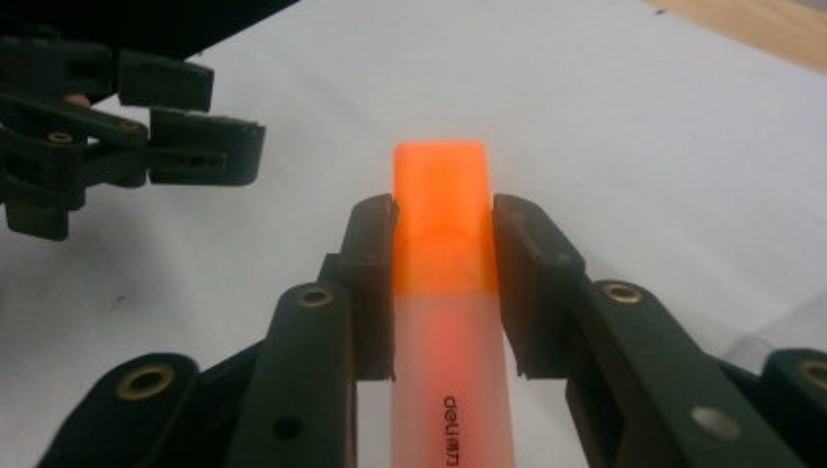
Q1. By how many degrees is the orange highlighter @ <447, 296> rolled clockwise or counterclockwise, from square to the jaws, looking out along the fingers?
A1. 0 deg

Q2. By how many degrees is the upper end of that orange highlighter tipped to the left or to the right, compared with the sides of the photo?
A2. To the left by 1 deg

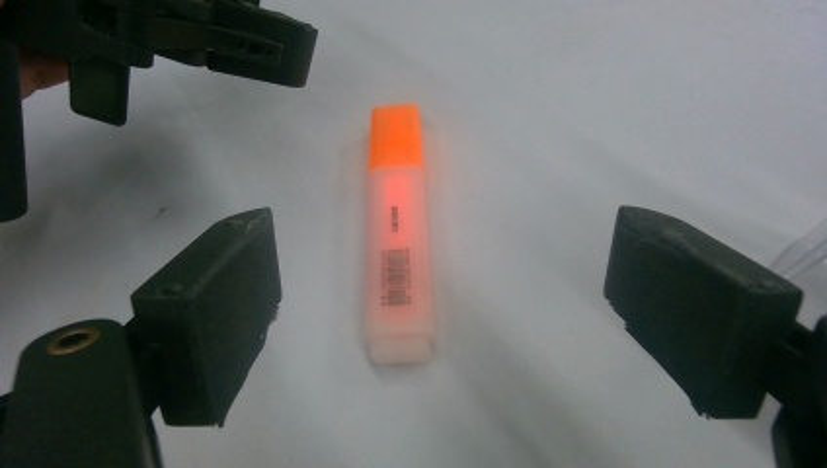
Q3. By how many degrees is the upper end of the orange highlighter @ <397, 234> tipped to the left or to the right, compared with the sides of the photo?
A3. 0 deg

